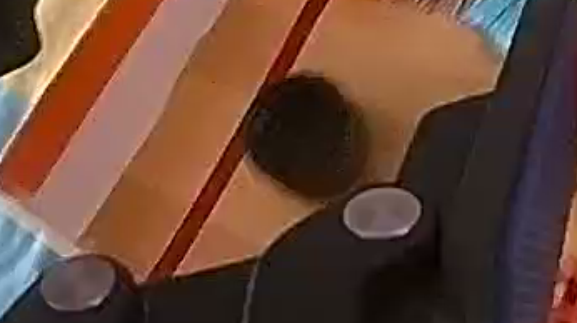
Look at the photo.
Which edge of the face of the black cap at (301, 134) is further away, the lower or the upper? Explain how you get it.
Normal (right, down, forward): x=-0.50, y=-0.33, z=-0.80
Result: Upper.
